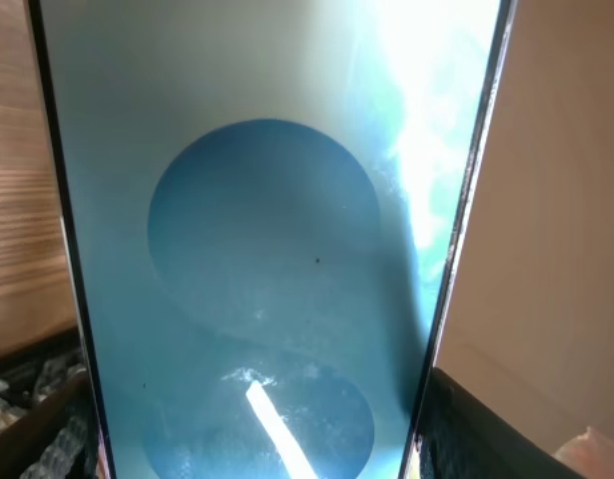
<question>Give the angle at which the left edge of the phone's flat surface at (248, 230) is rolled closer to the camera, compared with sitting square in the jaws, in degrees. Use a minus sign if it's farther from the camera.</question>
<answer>3</answer>
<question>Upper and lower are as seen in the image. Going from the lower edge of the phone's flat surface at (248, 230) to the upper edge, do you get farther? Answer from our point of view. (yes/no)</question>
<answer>No</answer>
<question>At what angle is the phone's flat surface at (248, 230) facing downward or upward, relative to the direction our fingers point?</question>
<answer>8° up</answer>
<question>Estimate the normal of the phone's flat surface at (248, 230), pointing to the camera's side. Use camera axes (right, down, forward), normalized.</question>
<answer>x=0.15, y=0.30, z=-0.94</answer>
